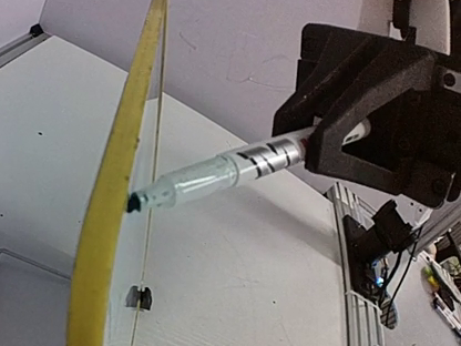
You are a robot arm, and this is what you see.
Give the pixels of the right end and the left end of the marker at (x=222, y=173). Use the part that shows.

(x=318, y=139) and (x=125, y=206)

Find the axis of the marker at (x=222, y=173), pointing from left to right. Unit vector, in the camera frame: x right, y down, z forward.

[0.73, -0.25, 0.64]

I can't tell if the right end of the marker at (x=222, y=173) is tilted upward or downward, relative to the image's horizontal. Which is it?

Up.

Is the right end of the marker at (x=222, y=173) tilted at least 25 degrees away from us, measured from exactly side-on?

Yes.

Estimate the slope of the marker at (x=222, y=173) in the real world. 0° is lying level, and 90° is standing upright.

14 degrees.

